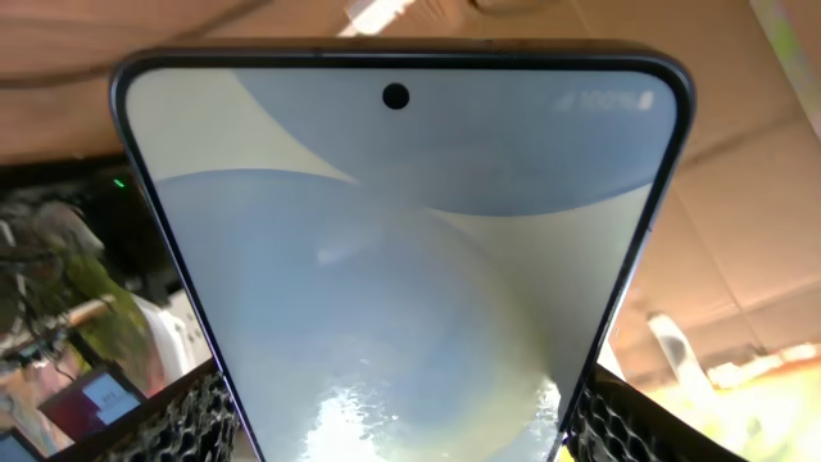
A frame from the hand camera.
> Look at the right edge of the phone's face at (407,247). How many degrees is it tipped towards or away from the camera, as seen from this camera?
3 degrees towards
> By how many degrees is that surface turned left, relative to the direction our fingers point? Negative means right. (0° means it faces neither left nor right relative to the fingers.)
2
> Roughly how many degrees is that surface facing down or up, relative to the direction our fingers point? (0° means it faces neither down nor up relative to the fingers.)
4 degrees down
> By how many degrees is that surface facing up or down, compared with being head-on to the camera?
33 degrees down
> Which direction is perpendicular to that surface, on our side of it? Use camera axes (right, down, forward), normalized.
x=-0.03, y=0.51, z=-0.86
